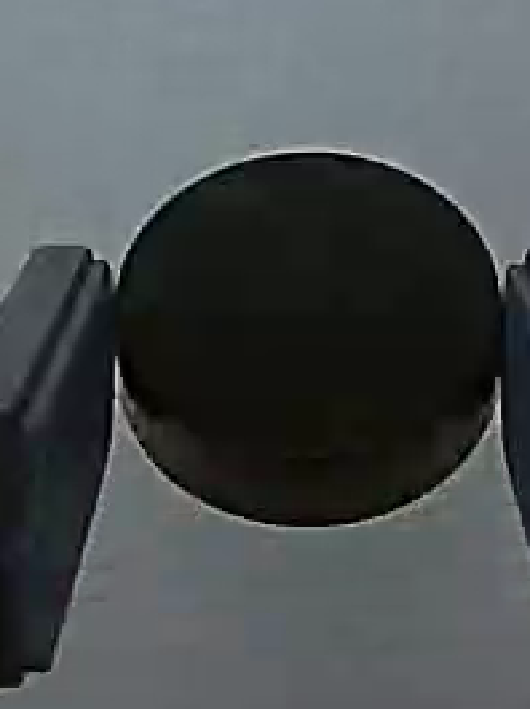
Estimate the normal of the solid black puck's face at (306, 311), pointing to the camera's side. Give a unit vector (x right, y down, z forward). [-0.03, -0.49, -0.87]
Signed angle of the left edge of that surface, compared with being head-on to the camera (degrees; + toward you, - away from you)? -1
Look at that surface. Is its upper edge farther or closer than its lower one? Farther
